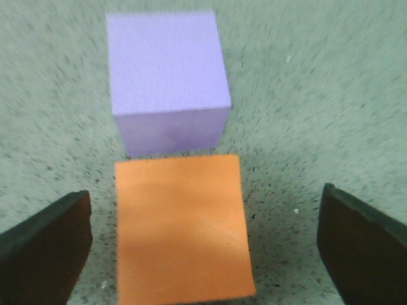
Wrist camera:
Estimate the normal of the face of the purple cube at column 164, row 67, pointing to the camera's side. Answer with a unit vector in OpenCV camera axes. x=0.08, y=-0.30, z=-0.95
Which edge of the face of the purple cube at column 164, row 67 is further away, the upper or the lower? The upper edge.
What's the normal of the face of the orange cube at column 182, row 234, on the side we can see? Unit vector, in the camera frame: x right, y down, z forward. x=0.06, y=-0.35, z=-0.93
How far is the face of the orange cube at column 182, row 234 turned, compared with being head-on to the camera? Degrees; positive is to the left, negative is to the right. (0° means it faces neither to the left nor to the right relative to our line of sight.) 0
